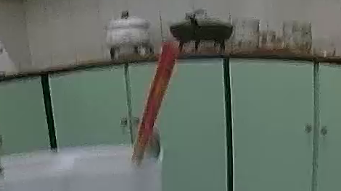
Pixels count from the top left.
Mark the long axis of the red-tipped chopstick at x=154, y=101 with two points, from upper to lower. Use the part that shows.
x=173, y=40 and x=135, y=162

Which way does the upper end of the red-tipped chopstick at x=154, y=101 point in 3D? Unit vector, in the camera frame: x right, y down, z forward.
x=0.28, y=-0.86, z=-0.43

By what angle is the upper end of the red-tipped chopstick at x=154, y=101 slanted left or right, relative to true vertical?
20° right

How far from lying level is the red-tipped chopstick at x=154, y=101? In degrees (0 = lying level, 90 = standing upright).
59°

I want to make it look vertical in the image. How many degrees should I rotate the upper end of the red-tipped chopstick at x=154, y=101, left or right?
Turn it 18° left

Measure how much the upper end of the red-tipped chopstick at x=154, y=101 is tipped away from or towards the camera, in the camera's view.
28° towards the camera

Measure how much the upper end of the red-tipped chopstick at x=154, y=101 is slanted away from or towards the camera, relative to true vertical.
25° towards the camera

